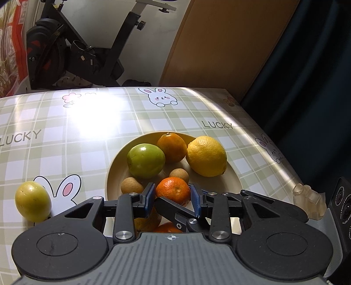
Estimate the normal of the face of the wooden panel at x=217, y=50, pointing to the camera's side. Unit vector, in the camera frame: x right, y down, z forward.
[-0.06, 0.73, -0.69]

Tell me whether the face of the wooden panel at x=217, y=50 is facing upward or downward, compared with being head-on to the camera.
downward

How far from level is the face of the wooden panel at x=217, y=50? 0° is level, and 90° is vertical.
88 deg

